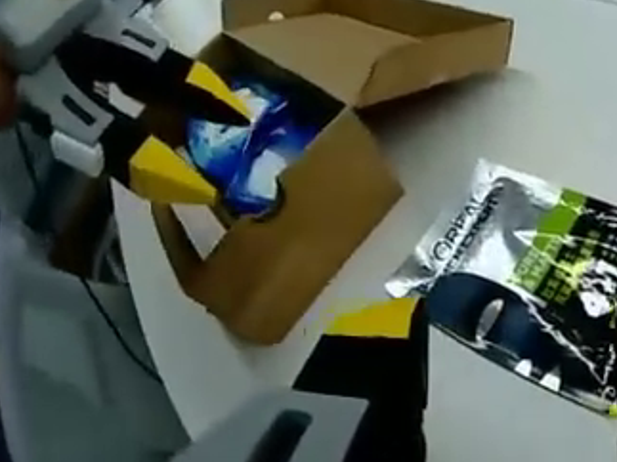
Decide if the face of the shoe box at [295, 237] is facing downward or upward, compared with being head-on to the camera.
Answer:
down
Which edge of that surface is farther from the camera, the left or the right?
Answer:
right
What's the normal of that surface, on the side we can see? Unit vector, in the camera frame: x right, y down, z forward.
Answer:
(0.49, 0.49, -0.72)
